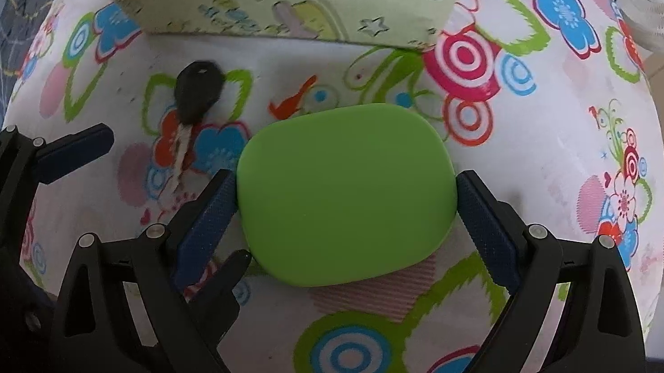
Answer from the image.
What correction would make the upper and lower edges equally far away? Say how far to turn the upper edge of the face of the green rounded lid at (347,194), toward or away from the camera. turn it toward the camera by 2°
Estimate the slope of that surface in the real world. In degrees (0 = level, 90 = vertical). 3°
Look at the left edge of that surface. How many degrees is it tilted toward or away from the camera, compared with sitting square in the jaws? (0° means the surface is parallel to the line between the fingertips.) away by 1°
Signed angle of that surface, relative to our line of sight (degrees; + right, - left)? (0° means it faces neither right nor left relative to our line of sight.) -1
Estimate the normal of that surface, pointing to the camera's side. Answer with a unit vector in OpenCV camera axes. (-0.07, -0.06, -1.00)
